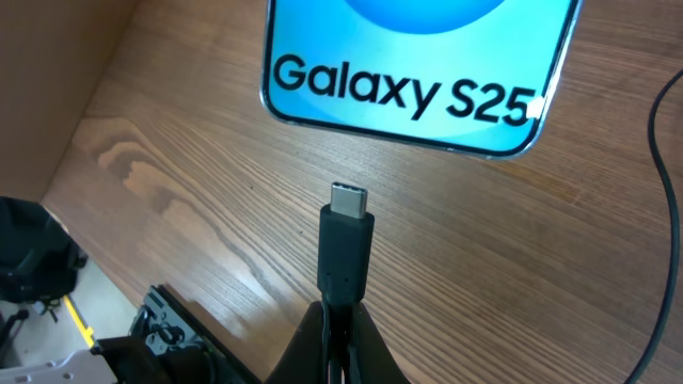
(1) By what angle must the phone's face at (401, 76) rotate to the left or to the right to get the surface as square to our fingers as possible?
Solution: Turn it right by 11 degrees.
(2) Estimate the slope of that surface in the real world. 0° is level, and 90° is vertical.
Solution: 27 degrees.
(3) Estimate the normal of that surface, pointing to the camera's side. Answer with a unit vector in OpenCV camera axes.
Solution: x=-0.18, y=0.21, z=-0.96
